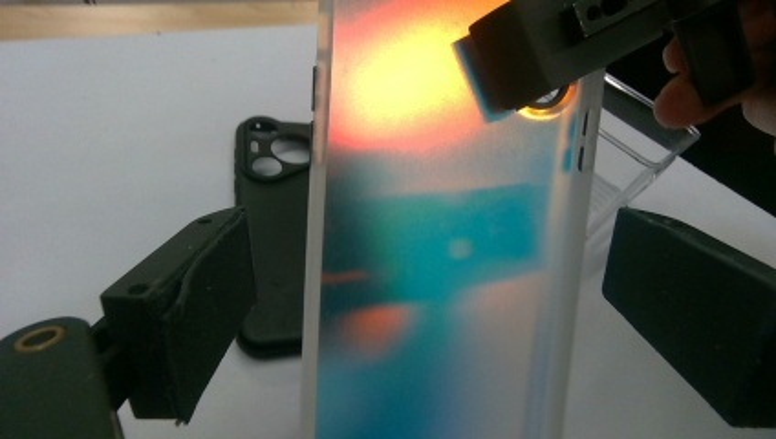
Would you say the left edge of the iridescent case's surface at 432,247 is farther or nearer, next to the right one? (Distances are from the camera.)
nearer

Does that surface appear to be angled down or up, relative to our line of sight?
down

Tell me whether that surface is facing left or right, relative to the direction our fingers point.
right

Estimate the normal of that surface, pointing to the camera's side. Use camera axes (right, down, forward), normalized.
x=0.18, y=0.15, z=-0.97

